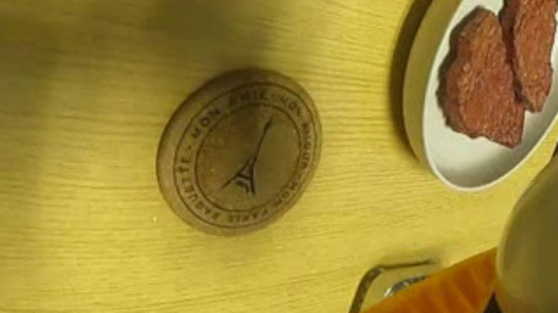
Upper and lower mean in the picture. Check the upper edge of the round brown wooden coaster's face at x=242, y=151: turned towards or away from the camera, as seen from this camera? Towards.
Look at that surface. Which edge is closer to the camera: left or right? Left.
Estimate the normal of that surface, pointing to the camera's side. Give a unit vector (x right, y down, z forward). (0.58, 0.38, -0.72)
